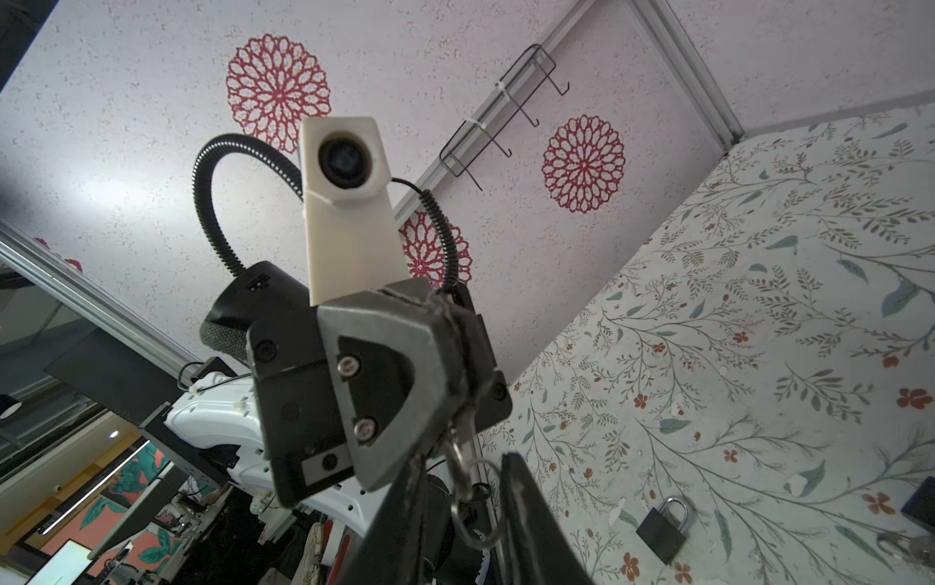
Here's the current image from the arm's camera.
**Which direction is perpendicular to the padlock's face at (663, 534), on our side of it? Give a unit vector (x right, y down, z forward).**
[-0.70, -0.64, -0.31]

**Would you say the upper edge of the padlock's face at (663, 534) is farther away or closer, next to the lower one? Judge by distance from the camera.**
Farther away

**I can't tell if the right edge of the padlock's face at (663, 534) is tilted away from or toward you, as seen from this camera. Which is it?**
Toward me

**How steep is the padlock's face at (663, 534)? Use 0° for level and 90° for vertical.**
3°

